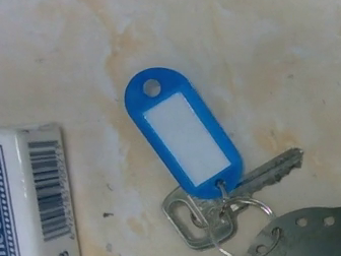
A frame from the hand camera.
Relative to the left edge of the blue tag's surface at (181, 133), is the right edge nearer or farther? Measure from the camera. nearer
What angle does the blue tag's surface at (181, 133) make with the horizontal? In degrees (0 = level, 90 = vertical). 6°
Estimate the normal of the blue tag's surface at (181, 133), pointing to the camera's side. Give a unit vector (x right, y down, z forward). [-0.41, -0.05, -0.91]
